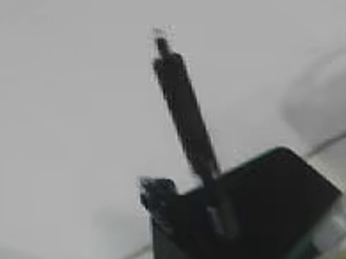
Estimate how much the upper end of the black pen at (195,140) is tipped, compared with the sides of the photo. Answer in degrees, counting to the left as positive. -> 20
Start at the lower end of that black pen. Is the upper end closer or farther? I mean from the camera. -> Closer
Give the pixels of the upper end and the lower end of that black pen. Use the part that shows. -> (156,32) and (232,240)
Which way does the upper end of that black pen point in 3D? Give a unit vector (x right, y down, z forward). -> (-0.29, -0.78, -0.55)
